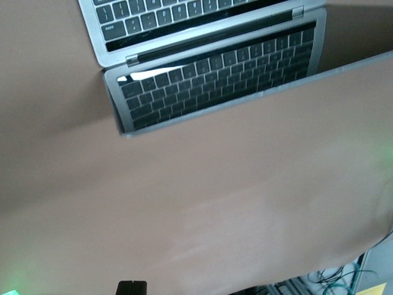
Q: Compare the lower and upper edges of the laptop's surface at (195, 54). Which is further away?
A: Lower.
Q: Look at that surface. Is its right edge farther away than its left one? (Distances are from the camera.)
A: Yep.
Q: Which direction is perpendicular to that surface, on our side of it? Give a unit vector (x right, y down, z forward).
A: x=0.34, y=0.42, z=-0.84
